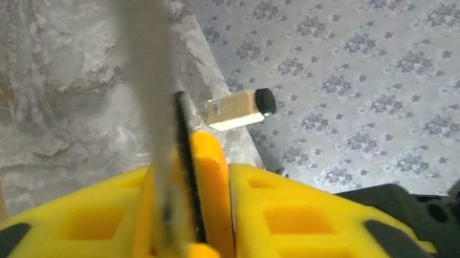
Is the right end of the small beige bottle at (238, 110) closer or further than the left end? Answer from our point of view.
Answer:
Closer
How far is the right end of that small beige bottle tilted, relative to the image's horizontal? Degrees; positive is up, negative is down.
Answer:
14
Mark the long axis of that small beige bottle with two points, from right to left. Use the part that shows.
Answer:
(275, 100) and (202, 119)
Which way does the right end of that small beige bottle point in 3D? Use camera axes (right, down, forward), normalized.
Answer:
(0.84, -0.19, -0.51)
